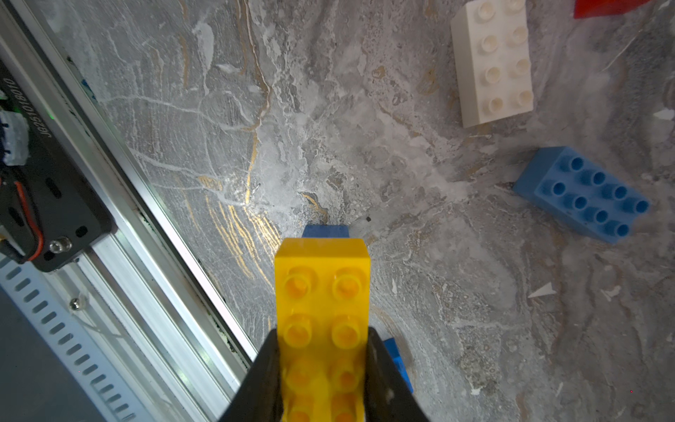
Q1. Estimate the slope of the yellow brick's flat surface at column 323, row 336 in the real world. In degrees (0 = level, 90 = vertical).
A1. 5°

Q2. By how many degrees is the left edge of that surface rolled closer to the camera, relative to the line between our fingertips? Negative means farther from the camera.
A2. -1

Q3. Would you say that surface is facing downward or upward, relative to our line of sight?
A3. Down

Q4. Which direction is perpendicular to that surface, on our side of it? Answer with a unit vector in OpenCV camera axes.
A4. x=0.02, y=0.10, z=-0.99

